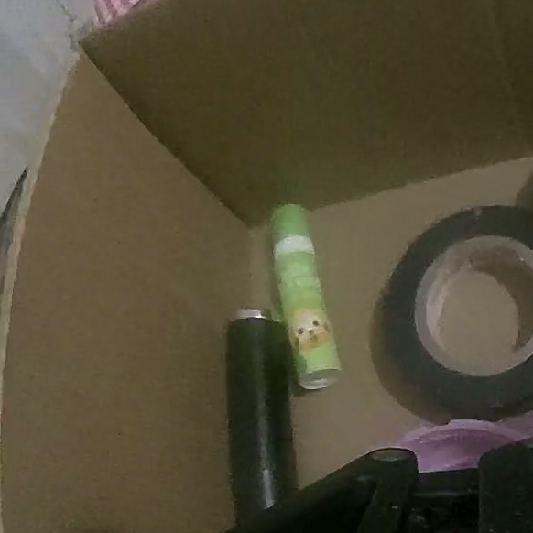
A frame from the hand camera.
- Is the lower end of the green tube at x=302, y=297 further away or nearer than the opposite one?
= Nearer.
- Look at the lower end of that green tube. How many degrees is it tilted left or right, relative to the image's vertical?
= 12° right.
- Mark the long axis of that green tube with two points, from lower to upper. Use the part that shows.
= x=323, y=388 and x=285, y=205
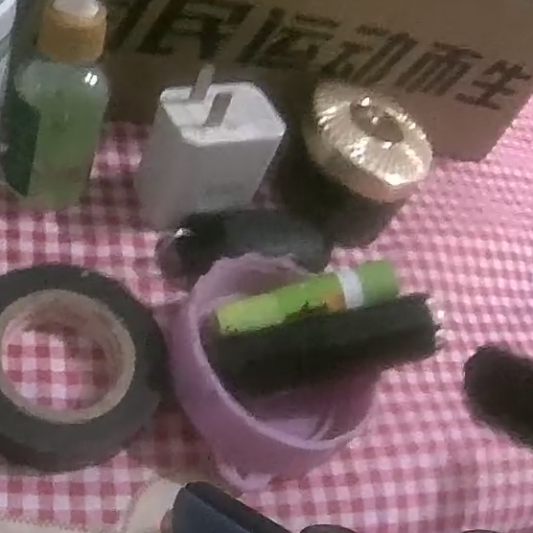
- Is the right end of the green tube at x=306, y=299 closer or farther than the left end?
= Farther.
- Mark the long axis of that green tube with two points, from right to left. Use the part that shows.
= x=397, y=275 and x=214, y=322
